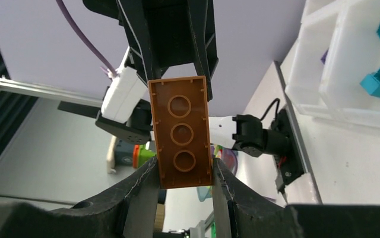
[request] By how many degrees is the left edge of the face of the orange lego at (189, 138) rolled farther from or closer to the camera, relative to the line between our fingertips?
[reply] closer by 3°
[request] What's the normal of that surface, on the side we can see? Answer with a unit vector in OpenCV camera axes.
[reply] (0.02, 0.03, -1.00)
